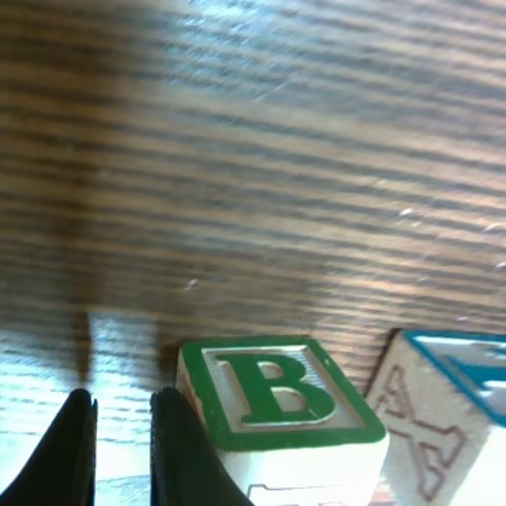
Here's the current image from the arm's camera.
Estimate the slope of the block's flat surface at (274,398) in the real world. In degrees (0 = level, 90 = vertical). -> 78°.
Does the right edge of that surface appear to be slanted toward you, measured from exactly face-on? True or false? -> False.
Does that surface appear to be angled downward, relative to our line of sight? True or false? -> False.
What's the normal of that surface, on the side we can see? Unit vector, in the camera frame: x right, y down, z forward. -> (0.22, -0.81, -0.55)
